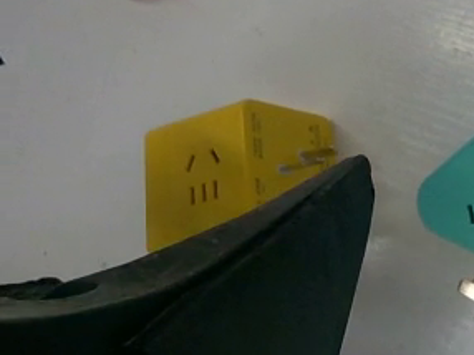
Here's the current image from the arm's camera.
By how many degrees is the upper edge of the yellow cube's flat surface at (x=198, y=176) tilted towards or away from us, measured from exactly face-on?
7 degrees away
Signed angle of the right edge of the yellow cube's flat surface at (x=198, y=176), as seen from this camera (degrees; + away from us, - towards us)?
-48
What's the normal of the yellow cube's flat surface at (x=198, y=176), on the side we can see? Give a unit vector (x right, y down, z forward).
[-0.71, -0.08, -0.70]
